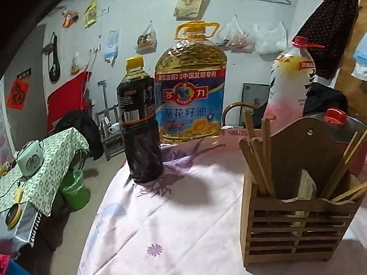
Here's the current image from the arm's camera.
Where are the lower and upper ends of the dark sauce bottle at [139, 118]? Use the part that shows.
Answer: [148, 182] and [138, 55]
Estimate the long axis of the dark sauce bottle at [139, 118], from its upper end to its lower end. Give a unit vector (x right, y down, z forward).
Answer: [0.07, 0.93, 0.35]
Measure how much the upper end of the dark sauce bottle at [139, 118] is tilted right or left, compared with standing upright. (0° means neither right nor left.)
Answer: Right by 1°
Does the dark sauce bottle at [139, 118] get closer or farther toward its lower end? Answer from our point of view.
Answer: Farther
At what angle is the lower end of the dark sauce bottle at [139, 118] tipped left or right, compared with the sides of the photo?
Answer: Right by 5°
